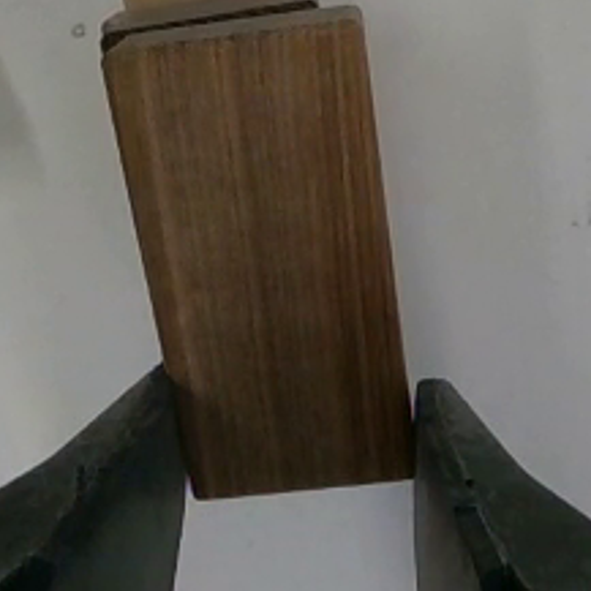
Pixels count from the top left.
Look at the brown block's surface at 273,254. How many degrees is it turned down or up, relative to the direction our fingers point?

30 degrees up.

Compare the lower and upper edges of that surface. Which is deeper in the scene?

Lower.

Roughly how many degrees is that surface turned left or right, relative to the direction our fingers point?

2 degrees right.

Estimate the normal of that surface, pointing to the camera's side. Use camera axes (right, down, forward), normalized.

x=-0.01, y=0.37, z=-0.93

